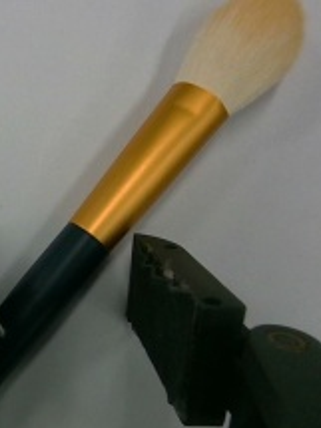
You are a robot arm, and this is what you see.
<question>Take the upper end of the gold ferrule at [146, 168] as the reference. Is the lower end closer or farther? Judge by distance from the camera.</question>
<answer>closer</answer>
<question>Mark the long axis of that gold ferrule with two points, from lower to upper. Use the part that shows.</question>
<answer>[88, 235] and [210, 92]</answer>
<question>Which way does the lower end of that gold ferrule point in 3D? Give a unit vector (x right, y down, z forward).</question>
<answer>[-0.60, 0.75, -0.28]</answer>
